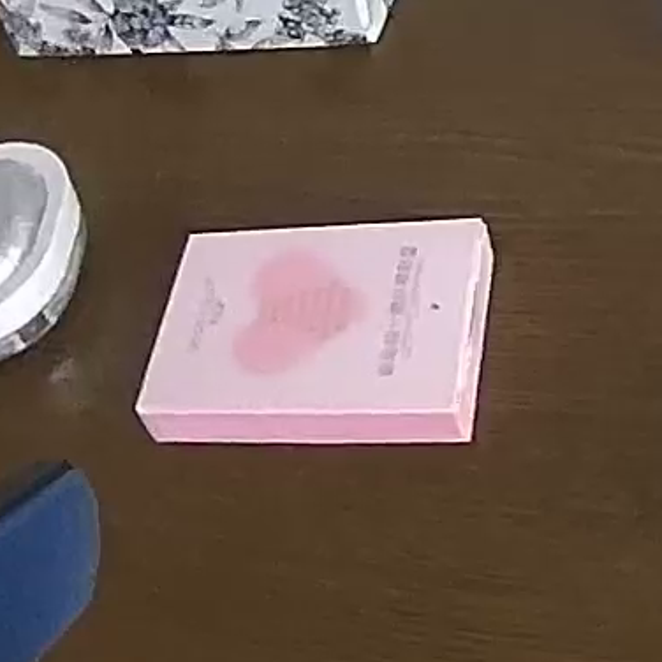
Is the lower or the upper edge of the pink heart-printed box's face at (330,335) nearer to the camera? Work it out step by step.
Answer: Normal (right, down, forward): x=-0.27, y=-0.58, z=-0.77
Result: The lower edge.
